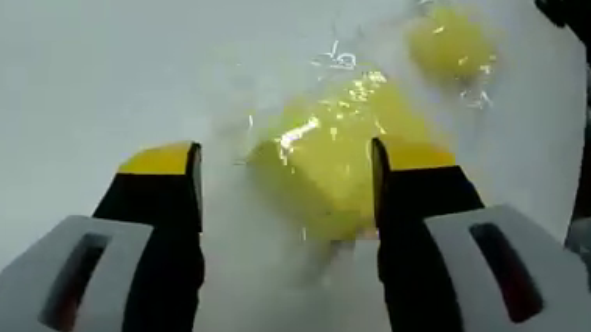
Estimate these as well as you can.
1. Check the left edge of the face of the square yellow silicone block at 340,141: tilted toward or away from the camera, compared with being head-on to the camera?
Toward
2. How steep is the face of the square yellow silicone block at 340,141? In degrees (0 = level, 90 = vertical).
2°
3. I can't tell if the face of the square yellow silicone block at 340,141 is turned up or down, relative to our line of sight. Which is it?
Up
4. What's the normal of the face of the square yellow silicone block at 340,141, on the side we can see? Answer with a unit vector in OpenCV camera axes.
[0.36, -0.29, -0.89]
